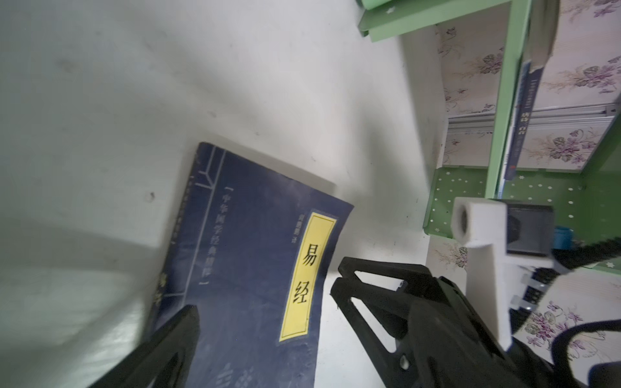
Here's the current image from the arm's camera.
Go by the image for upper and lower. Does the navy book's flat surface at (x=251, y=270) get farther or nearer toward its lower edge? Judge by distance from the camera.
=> Farther.
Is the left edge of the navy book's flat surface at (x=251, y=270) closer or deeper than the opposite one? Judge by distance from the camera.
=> Closer.
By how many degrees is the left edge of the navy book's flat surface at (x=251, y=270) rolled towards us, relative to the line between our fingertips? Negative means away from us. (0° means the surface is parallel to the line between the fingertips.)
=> 46
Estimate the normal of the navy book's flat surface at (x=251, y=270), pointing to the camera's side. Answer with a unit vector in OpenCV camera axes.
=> (0.74, 0.16, -0.65)
